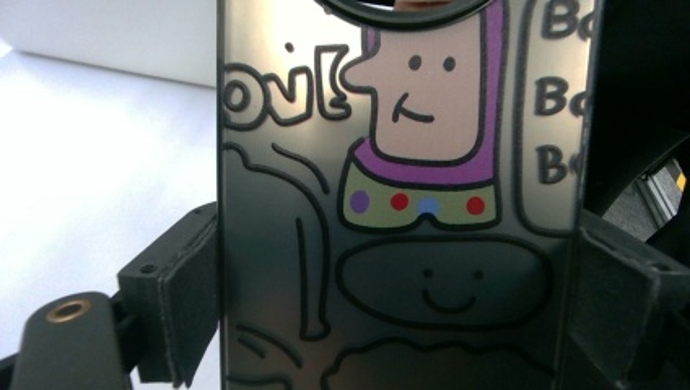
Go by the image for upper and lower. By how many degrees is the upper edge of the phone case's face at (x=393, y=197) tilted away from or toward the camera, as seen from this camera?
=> 8 deg toward
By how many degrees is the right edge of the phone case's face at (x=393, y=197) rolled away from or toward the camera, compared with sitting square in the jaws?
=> 4 deg toward
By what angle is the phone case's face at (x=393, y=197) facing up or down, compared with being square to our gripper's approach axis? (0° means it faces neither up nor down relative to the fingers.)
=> 10 deg up
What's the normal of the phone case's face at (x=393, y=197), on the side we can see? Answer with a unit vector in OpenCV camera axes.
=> [-0.07, 0.13, -0.99]
